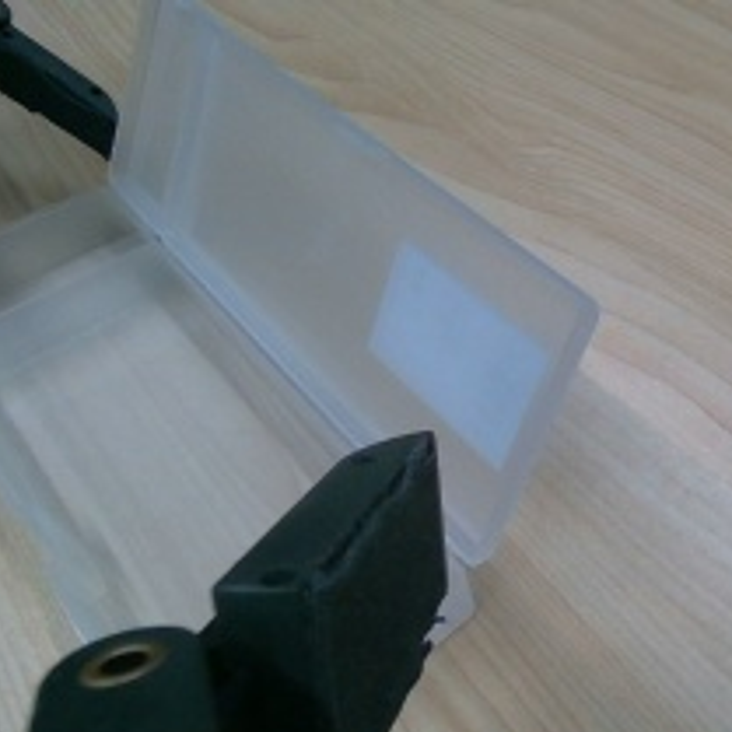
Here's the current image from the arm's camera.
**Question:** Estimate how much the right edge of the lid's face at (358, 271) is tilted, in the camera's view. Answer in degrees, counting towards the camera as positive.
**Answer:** 55

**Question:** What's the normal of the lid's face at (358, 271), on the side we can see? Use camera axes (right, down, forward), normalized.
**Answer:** [-0.81, 0.08, -0.58]

